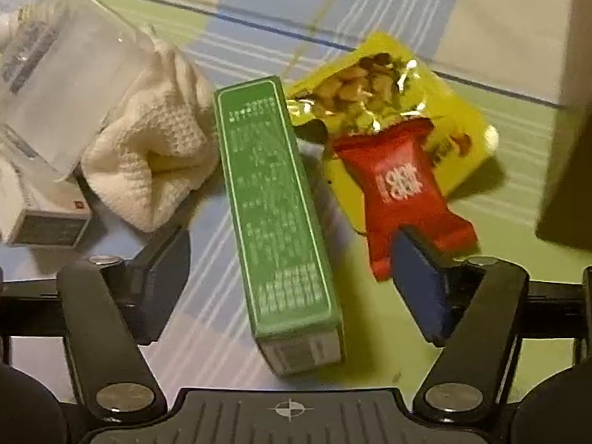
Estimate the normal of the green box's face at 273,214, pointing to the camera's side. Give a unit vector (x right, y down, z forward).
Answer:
x=-0.16, y=-0.47, z=-0.87
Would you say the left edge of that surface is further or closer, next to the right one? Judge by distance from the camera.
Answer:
Further
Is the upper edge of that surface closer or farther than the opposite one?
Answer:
Farther
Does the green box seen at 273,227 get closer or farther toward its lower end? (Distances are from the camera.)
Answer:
Closer
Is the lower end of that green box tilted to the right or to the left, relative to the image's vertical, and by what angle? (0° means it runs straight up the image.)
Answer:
11° to the right
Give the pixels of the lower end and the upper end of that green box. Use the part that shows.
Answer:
302,372 and 246,81
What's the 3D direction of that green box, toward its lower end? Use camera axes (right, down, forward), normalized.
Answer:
x=0.19, y=0.86, z=-0.48
